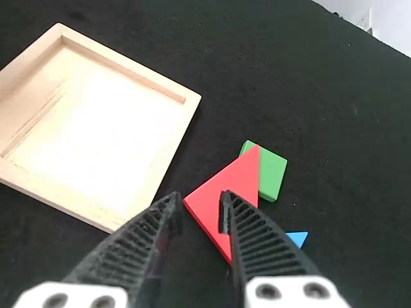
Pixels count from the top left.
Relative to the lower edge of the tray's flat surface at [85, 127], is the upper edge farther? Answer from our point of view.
yes
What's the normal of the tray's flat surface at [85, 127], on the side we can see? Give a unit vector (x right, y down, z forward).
(0.30, -0.44, -0.84)
